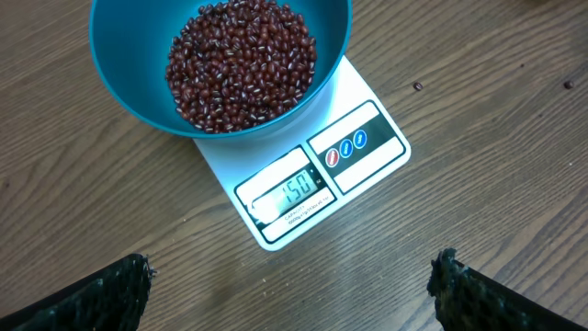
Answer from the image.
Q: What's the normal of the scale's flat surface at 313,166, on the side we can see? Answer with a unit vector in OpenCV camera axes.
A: x=0.02, y=-0.12, z=-0.99
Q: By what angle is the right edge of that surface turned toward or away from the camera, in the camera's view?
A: away from the camera by 5°
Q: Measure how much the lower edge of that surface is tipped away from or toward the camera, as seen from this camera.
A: toward the camera by 6°
